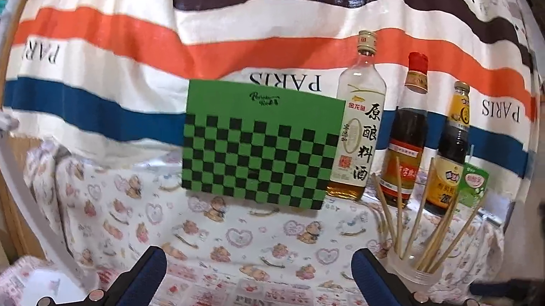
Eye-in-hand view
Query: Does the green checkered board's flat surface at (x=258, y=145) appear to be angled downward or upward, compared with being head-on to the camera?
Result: downward
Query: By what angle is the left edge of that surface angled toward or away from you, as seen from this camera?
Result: 4° away from me
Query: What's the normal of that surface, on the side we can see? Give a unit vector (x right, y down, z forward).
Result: [-0.01, 0.21, -0.98]
